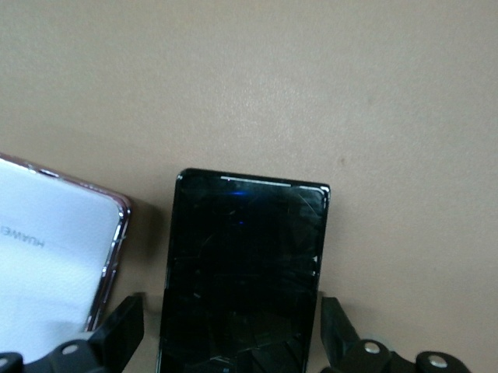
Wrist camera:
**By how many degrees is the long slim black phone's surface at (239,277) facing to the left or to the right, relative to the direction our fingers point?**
2° to the right.

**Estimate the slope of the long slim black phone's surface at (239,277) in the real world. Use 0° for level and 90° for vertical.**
2°.

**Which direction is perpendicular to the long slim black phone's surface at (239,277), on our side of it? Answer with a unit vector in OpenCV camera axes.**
x=0.02, y=0.03, z=-1.00

